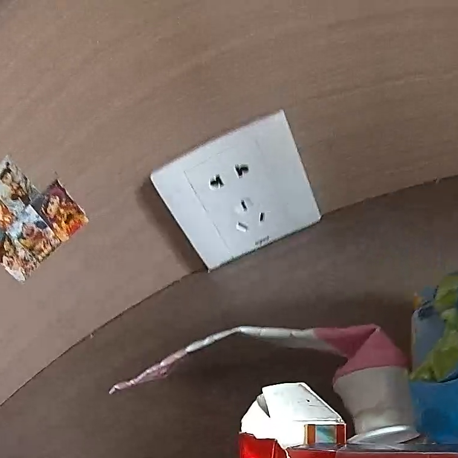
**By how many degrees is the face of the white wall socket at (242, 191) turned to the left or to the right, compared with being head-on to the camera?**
to the right by 3 degrees

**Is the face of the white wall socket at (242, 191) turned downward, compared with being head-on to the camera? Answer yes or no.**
yes

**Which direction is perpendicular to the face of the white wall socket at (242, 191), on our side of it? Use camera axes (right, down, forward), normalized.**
x=0.04, y=0.48, z=-0.87

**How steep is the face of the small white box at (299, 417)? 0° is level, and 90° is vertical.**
48 degrees

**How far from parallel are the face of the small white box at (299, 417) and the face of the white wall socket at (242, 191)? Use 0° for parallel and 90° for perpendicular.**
48 degrees

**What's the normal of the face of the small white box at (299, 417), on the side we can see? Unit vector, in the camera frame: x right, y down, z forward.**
x=0.03, y=-0.33, z=-0.95

